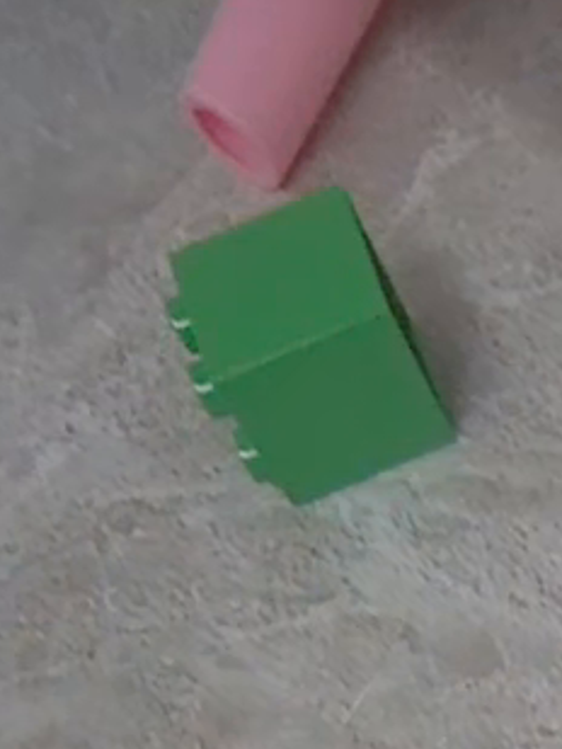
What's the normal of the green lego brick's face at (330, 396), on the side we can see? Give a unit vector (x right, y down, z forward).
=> [0.12, 0.62, -0.77]
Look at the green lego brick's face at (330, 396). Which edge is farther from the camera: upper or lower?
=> The lower edge
